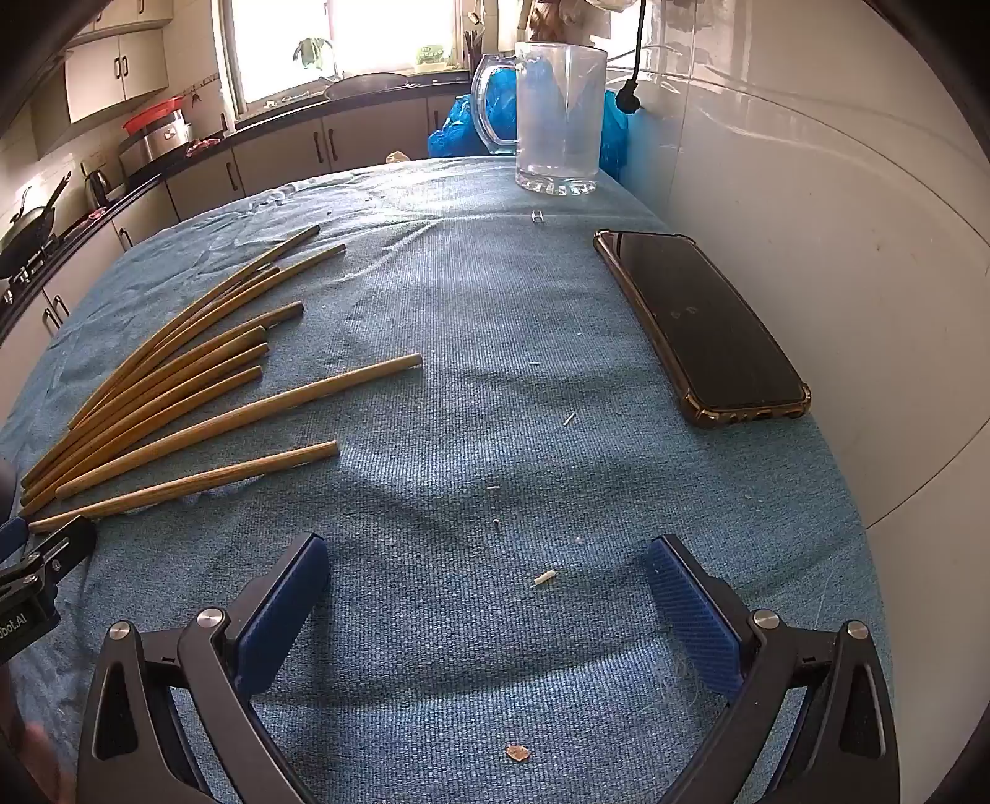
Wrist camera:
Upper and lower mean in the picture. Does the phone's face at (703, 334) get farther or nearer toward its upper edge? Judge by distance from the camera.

farther

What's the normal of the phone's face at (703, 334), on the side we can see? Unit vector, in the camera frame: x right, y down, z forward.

(-0.05, -0.62, -0.78)

